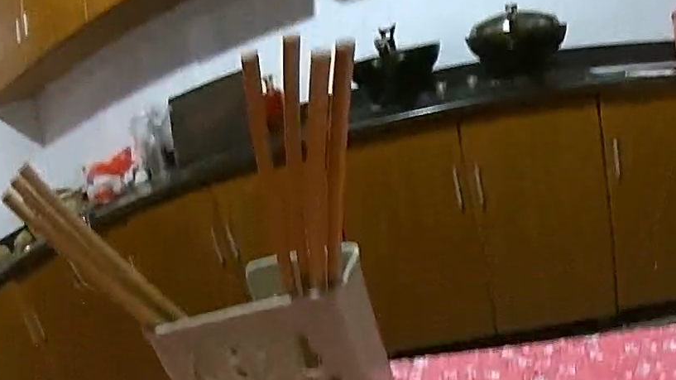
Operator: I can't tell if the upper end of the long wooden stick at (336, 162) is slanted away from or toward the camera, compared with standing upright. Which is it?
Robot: toward the camera
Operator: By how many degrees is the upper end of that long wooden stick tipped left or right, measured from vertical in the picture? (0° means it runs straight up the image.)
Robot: 3° right
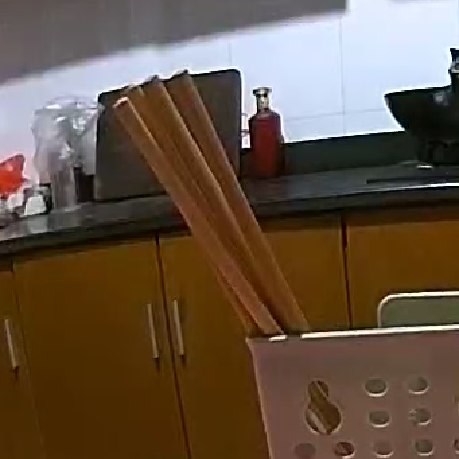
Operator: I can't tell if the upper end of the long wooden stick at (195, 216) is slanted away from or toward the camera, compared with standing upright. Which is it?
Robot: toward the camera
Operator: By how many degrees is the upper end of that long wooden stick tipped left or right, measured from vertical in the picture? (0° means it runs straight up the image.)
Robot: 32° left
